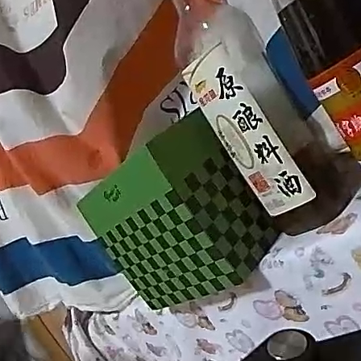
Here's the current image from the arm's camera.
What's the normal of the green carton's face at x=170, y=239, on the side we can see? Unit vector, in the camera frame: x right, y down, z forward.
(-0.61, 0.49, -0.62)
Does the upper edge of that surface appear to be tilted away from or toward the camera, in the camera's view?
Toward
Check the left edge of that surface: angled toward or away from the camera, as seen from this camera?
Away
